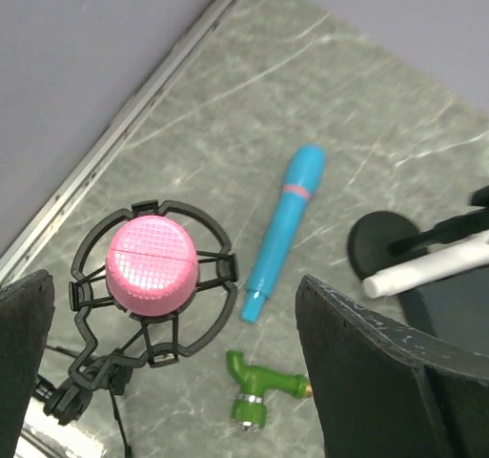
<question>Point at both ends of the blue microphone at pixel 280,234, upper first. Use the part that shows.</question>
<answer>314,145 and 247,321</answer>
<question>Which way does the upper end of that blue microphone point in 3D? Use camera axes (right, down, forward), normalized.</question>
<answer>(0.36, -0.90, 0.25)</answer>
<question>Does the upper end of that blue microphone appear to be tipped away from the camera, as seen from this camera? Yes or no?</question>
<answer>yes</answer>
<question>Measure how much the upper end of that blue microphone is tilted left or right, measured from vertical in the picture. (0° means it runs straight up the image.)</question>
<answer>21 degrees right</answer>
